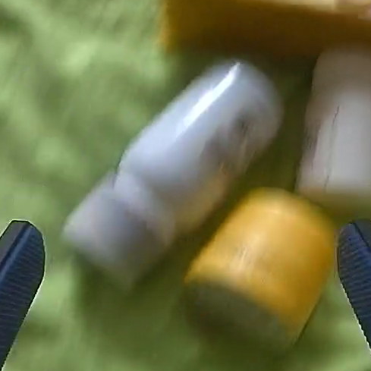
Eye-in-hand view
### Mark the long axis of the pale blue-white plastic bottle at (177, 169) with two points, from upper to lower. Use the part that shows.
(262, 72) and (91, 266)

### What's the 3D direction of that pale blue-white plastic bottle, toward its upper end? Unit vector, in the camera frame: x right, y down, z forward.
[0.63, -0.74, 0.24]

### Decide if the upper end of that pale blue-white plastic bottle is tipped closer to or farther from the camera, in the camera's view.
Farther.

